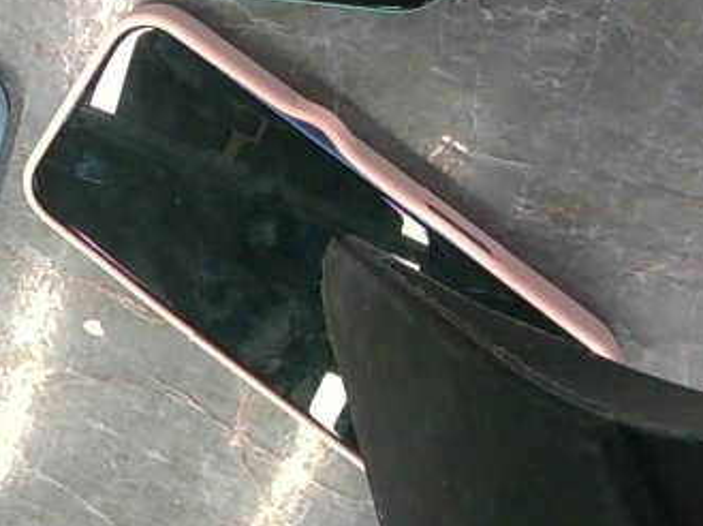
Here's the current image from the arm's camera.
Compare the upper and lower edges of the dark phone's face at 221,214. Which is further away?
the lower edge
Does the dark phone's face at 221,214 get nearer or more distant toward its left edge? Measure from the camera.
more distant
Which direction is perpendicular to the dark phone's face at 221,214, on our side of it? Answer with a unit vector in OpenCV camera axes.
(-0.15, 0.51, -0.85)
